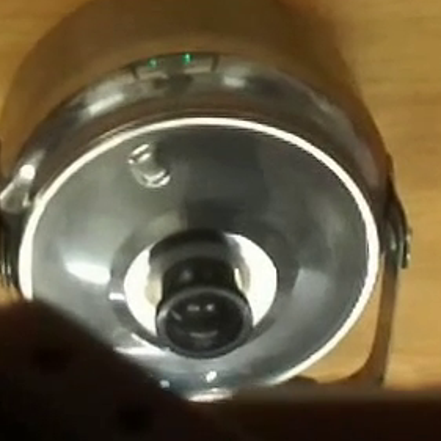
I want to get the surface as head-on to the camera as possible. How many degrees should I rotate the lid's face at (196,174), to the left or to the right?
Turn it left by 6°
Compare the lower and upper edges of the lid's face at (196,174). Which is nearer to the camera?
Upper
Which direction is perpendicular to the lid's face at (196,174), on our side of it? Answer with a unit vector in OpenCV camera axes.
(0.10, 0.54, -0.84)
